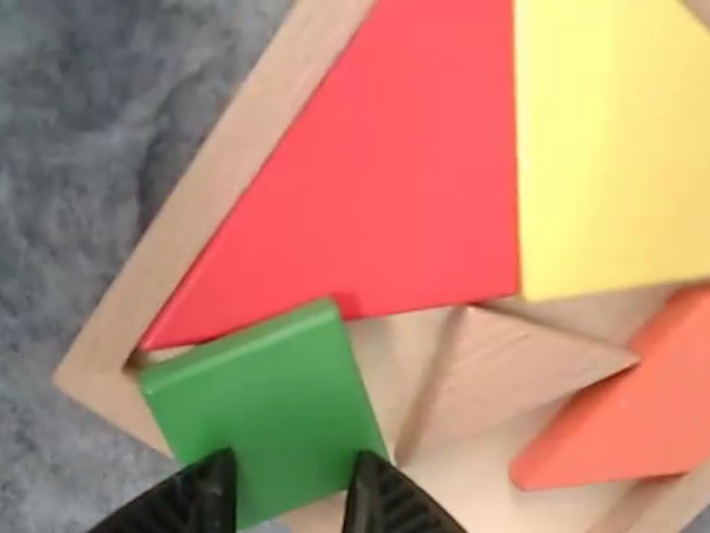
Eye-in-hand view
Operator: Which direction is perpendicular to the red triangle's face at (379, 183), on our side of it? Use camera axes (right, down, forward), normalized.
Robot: x=0.12, y=0.19, z=-0.97
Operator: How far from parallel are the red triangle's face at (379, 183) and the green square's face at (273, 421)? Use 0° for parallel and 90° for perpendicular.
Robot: 3 degrees
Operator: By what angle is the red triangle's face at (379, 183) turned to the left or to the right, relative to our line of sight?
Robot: Right by 9 degrees
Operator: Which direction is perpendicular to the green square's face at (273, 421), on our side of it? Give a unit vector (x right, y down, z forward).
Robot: x=0.14, y=0.23, z=-0.96
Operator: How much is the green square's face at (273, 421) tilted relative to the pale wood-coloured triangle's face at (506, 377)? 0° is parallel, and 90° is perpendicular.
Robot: 6 degrees
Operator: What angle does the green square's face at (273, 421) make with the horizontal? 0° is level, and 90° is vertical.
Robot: 3 degrees
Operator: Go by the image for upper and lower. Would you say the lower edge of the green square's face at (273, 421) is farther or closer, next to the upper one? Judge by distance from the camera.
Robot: Farther
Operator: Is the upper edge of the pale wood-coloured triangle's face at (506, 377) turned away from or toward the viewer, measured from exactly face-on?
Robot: Toward
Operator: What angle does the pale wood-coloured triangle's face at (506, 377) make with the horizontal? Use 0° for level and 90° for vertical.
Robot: 5 degrees
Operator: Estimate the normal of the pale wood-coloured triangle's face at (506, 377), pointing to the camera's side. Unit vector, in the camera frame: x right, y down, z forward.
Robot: x=0.04, y=0.23, z=-0.97
